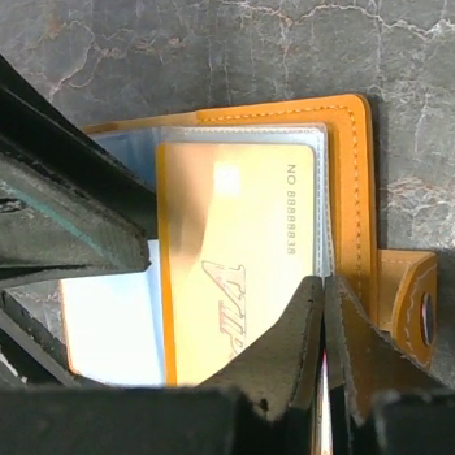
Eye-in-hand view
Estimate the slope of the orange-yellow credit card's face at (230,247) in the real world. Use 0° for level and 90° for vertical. 10 deg.
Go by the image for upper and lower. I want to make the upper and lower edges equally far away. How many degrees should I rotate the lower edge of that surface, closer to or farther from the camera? Turn it closer to the camera by 10 deg.
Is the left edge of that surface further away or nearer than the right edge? Further away.
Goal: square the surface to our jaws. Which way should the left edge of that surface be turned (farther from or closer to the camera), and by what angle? Turn it closer to the camera by 27 deg.
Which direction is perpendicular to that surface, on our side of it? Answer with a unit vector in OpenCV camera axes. (-0.60, 0.11, -0.79)
